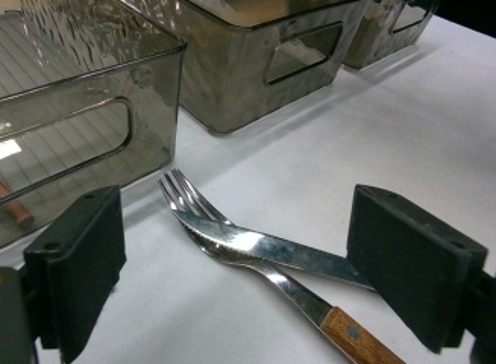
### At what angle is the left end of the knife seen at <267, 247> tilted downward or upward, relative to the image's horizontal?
up by 17 degrees

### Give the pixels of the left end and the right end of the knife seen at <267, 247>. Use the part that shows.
<171, 217> and <375, 280>

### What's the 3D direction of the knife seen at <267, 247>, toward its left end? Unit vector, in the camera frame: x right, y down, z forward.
(-0.96, -0.28, -0.01)

